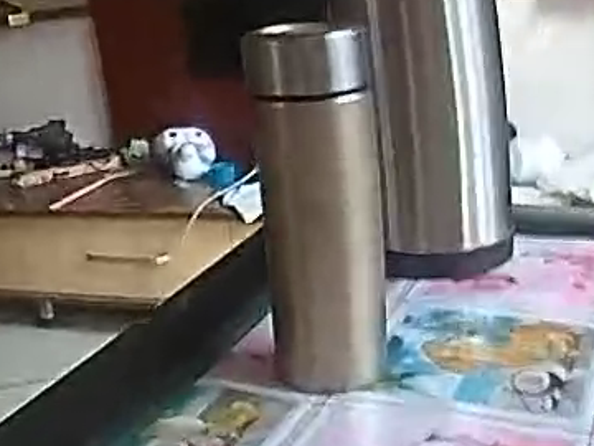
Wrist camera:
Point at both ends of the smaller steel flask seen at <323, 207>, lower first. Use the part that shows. <339, 393> and <296, 23>
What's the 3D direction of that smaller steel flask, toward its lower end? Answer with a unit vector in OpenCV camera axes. x=0.11, y=0.96, z=0.26
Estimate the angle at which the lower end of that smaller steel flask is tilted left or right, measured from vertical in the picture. 7° right
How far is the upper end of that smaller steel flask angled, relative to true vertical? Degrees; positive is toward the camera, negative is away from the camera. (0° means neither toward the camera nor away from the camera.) -1
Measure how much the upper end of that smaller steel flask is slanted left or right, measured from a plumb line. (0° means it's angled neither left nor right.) 3° left
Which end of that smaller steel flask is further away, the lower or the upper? lower
